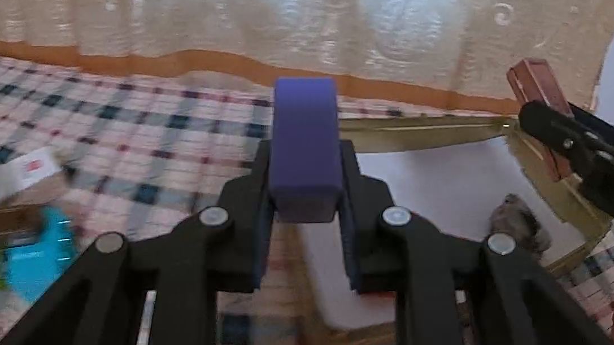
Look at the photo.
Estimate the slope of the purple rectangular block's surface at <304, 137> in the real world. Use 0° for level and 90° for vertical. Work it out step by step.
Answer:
Normal (right, down, forward): x=0.02, y=-0.36, z=-0.93
Up: x=0.14, y=-0.71, z=-0.69
Result: 26°.
